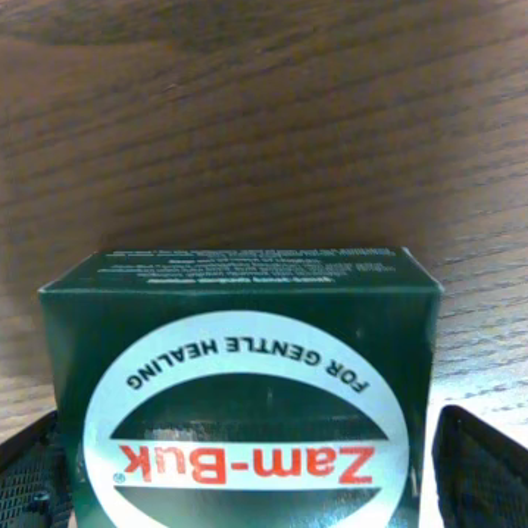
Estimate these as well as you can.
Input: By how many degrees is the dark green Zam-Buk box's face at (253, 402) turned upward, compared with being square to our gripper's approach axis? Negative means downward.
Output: 11
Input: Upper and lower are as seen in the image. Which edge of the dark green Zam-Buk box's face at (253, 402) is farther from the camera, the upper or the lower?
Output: Lower
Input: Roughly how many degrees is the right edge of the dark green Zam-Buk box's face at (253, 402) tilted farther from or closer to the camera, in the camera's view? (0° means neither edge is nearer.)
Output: 3° closer
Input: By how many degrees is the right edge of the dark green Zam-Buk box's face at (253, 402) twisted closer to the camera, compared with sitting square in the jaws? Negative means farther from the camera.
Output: 3
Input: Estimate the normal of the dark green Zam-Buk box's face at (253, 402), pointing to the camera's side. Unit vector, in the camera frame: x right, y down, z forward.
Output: (-0.02, 0.26, -0.97)
